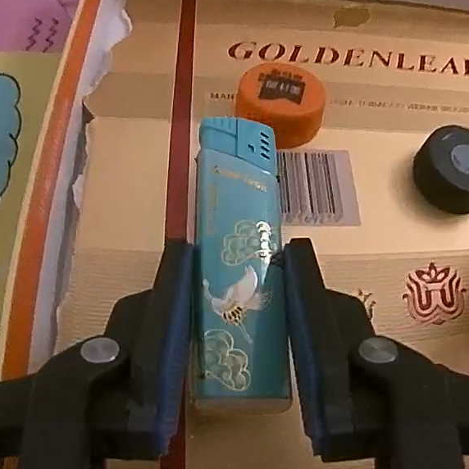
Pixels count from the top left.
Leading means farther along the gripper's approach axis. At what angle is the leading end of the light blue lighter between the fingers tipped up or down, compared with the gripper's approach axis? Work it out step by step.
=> Ends: upper x=232, y=116; lower x=243, y=412
Axis, lower to upper (right, down, forward): x=-0.03, y=-0.90, z=0.43
Fingers: x=0.00, y=-0.47, z=0.88
Result: up by 36 deg
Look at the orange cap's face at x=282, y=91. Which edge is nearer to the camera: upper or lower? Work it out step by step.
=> Normal (right, down, forward): x=0.10, y=-0.49, z=-0.87
Result: the lower edge
